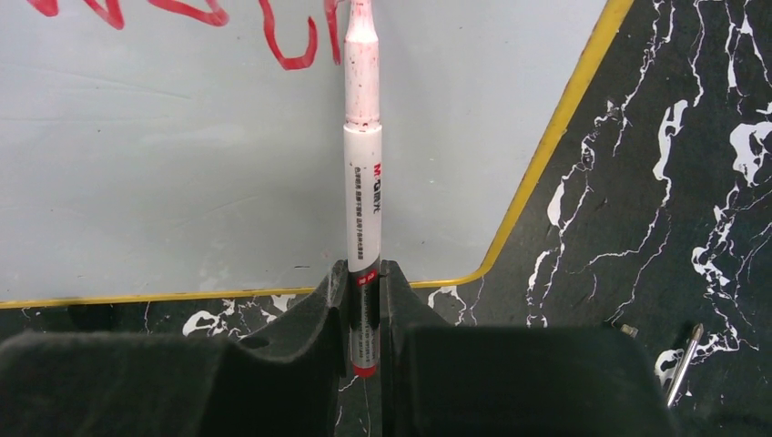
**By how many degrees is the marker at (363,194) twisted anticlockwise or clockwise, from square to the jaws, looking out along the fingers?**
1° clockwise

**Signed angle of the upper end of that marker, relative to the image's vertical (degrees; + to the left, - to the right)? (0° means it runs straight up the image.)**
0

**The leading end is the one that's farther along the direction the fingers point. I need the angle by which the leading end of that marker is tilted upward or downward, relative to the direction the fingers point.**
71° upward

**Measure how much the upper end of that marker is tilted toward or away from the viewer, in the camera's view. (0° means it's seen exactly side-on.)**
34° toward the viewer

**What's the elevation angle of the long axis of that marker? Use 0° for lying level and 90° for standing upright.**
30°

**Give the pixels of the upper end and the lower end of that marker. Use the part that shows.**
(362,0) and (365,377)

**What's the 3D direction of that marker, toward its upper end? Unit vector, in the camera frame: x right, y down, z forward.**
[0.02, -0.86, -0.51]

